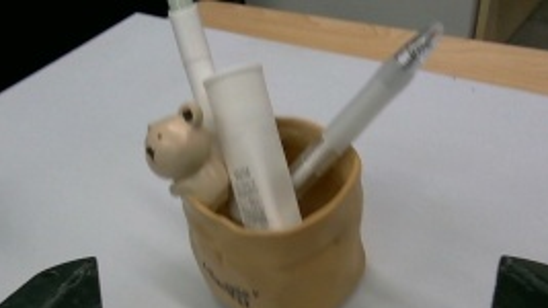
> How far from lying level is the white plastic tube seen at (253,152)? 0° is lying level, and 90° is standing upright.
49°
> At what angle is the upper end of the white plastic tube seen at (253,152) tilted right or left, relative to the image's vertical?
15° left
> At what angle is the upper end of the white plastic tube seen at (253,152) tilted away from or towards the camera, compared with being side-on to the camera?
5° away from the camera
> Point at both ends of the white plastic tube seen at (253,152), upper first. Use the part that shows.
(231,68) and (273,232)
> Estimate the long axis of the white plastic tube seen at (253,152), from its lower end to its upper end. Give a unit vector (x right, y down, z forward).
x=-0.25, y=-0.96, z=0.07
